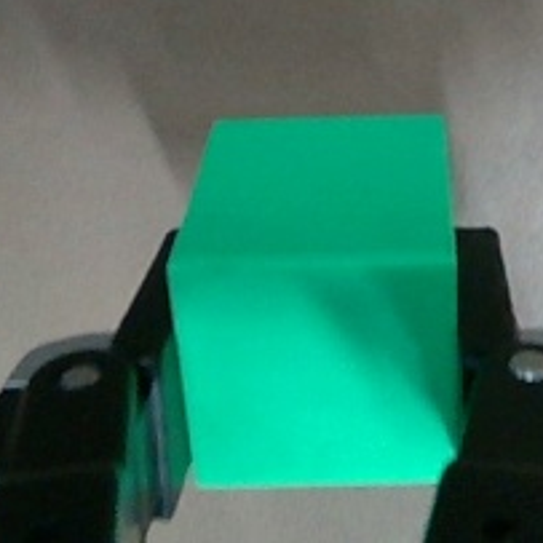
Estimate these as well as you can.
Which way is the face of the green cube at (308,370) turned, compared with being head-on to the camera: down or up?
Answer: Down
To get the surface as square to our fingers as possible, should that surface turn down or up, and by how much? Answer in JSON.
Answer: {"turn": "up", "degrees": 1}
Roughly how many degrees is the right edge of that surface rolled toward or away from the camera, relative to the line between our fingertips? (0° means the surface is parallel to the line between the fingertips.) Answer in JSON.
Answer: {"direction": "none", "degrees": 0}
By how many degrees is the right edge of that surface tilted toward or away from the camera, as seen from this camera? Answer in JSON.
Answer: {"direction": "toward", "degrees": 5}
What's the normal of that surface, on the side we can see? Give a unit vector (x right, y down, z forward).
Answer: x=-0.11, y=0.45, z=-0.89
